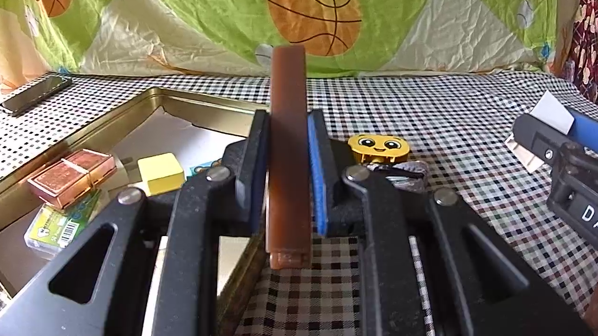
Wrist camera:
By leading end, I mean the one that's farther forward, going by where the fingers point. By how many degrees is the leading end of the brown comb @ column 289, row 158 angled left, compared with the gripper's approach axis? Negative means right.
0
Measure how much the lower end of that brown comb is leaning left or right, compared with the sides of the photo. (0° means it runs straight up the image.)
0 degrees
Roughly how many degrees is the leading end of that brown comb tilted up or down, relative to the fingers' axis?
34 degrees up
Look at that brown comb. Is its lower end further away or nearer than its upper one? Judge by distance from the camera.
nearer
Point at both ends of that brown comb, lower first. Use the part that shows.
column 289, row 269 and column 288, row 45
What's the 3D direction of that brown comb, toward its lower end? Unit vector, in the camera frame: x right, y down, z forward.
[0.02, 0.96, -0.27]
